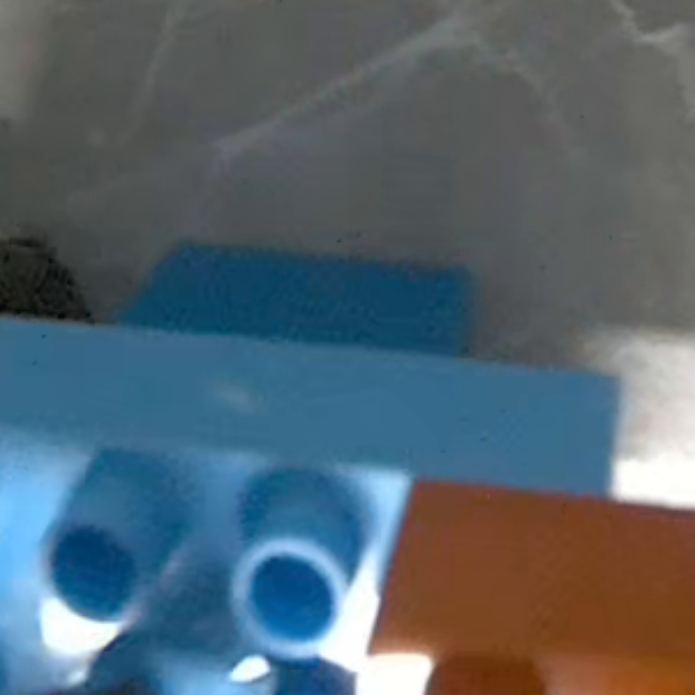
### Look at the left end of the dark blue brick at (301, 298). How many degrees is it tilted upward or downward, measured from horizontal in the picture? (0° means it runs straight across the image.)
5° upward

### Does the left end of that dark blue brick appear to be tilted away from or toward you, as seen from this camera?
Away from me

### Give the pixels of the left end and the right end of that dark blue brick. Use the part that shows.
(126, 284) and (476, 311)

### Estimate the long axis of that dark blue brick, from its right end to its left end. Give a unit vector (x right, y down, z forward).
[-0.98, -0.08, 0.16]

